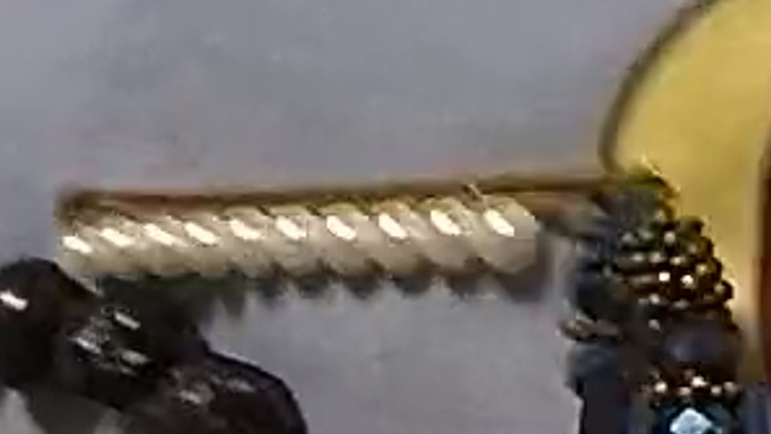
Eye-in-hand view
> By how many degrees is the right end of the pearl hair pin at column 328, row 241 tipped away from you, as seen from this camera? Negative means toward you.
-31
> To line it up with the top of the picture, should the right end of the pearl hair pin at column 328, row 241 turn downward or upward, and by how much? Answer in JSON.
{"turn": "down", "degrees": 1}
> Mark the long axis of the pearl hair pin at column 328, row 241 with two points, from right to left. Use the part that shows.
column 603, row 233 and column 55, row 245
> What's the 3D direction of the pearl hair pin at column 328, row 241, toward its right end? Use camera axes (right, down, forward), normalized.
(0.88, -0.03, -0.47)
